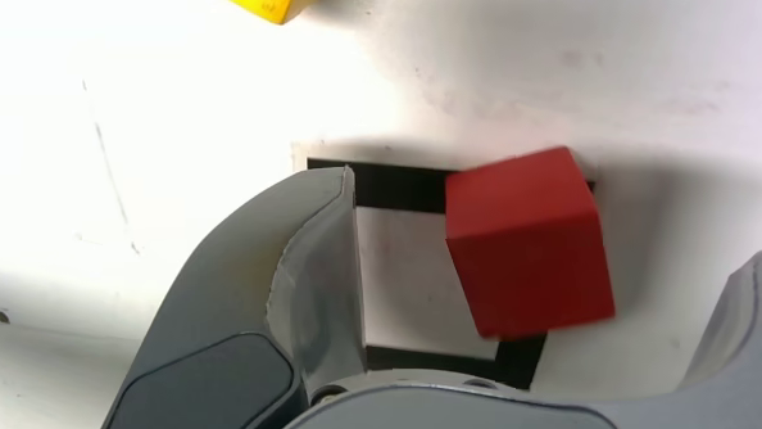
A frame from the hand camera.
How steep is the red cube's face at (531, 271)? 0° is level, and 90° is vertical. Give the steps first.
Normal (right, down, forward): x=-0.10, y=0.49, z=-0.86
Up: x=-0.10, y=0.53, z=-0.84
Result: 2°
